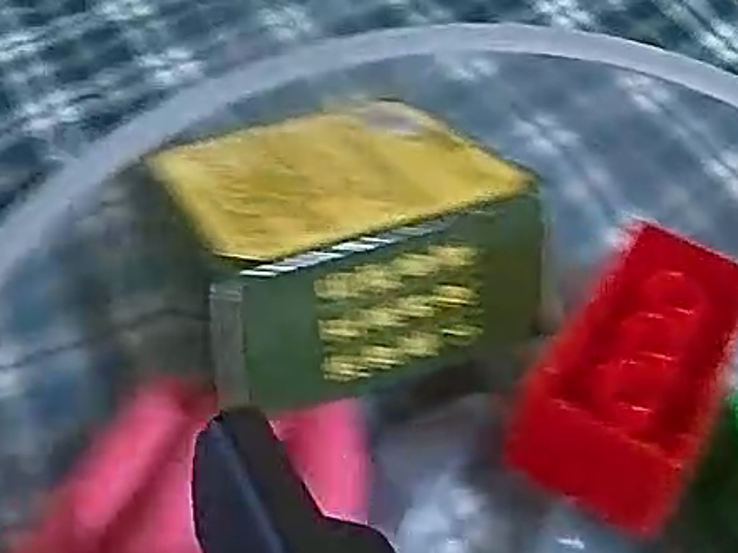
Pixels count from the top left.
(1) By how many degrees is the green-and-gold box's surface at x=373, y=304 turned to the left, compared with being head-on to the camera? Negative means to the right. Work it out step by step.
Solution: Normal (right, down, forward): [0.41, 0.38, -0.83]
Result: -26
